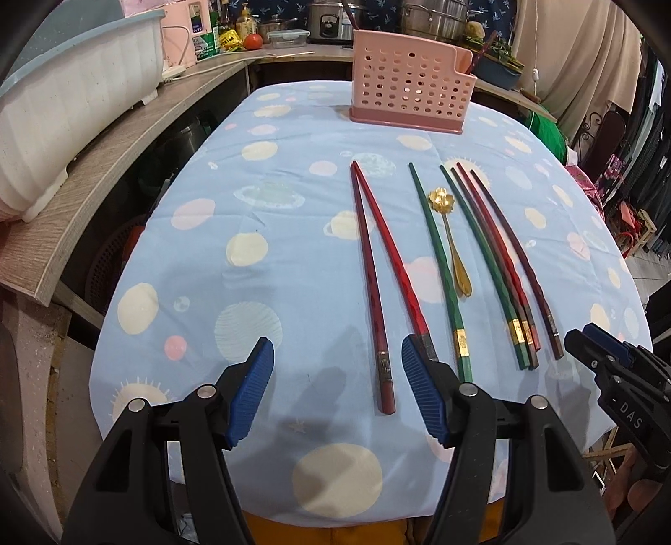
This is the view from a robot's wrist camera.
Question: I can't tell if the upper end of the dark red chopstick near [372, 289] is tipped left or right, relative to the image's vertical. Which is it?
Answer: Left

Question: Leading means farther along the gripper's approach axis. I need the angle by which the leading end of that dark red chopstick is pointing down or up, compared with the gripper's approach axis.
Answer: 42° up

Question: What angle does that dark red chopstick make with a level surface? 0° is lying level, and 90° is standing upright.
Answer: 0°

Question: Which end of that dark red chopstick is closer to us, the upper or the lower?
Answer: Lower

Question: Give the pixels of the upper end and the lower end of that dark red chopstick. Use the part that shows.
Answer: [351, 163] and [388, 414]

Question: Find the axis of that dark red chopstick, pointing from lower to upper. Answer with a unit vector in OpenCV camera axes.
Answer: x=-0.06, y=-0.84, z=0.54

